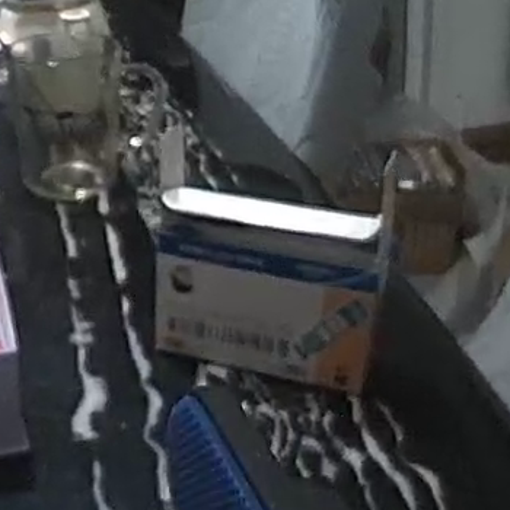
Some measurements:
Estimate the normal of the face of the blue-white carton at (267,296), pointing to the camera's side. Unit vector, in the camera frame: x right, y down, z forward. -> [-0.31, 0.42, -0.86]
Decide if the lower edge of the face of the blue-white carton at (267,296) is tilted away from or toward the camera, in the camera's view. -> Away from the camera
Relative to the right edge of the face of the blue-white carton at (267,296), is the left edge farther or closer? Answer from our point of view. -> Farther
